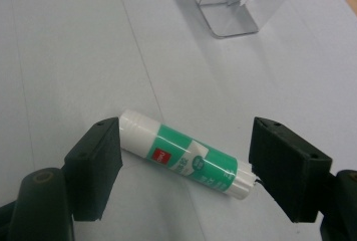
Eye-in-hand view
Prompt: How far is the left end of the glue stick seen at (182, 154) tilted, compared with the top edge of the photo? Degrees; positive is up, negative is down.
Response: 26

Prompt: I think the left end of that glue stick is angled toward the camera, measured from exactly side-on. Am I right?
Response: yes

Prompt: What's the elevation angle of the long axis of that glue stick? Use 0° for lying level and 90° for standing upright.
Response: 1°

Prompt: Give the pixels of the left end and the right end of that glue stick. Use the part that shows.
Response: (117, 122) and (252, 188)

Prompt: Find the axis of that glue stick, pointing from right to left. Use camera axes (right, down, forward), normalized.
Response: (-0.89, -0.44, -0.08)

